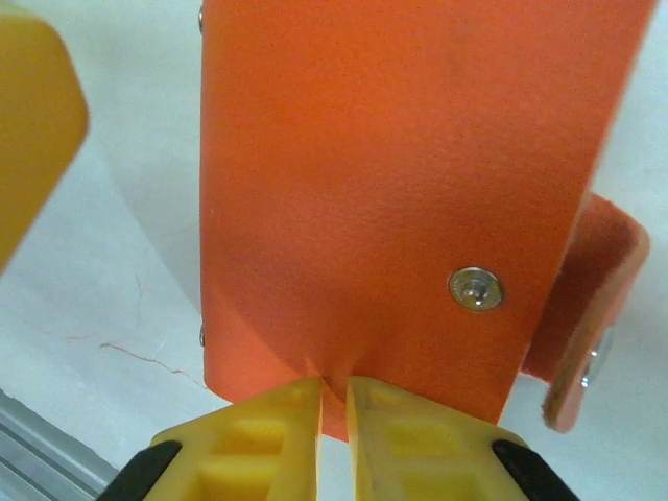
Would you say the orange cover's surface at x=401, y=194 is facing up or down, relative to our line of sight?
down
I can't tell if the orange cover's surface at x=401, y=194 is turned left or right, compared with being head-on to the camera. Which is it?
left
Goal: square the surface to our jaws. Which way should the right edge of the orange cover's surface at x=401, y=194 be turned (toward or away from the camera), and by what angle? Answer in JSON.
{"turn": "away", "degrees": 23}
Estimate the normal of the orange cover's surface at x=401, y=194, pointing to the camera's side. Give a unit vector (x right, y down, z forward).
(-0.40, 0.35, -0.85)
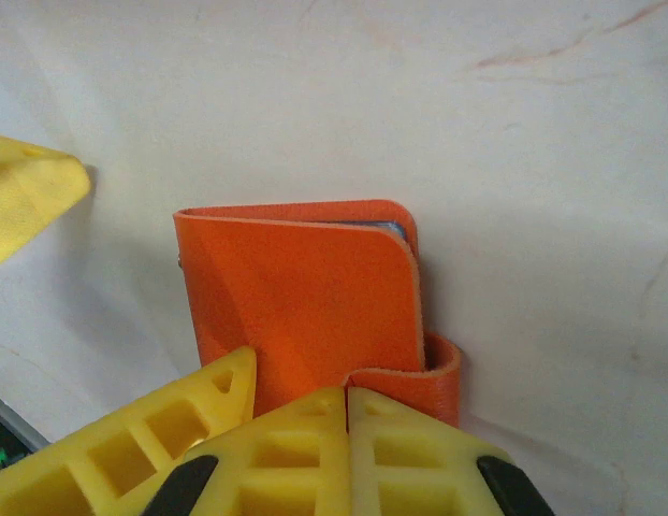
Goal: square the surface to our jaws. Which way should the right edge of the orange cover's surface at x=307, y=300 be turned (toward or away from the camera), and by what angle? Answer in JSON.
{"turn": "away", "degrees": 33}
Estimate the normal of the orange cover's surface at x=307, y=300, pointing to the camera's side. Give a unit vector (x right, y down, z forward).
(-0.57, 0.27, -0.78)
